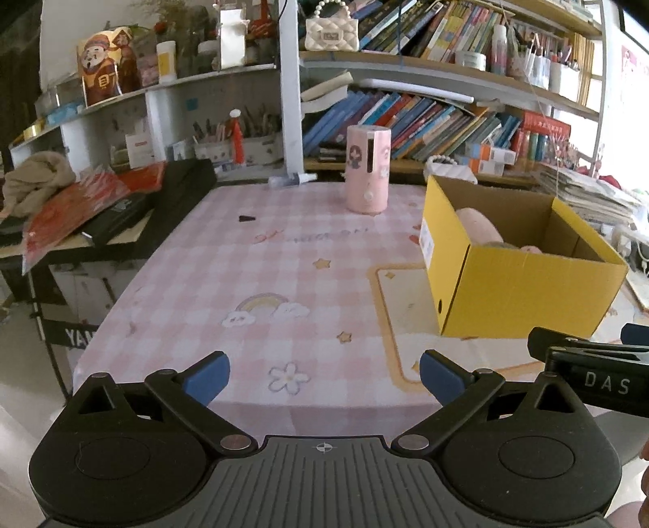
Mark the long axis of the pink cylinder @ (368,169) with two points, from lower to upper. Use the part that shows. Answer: (366,214) and (368,125)
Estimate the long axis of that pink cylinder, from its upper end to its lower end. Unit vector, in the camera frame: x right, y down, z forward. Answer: (0.03, 0.84, 0.55)
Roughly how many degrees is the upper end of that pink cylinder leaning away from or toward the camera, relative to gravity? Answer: away from the camera by 1°
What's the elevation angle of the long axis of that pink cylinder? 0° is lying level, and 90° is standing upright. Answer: 89°
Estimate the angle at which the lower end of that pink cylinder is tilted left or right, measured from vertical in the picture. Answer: left by 1°
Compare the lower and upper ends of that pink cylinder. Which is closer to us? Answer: the upper end
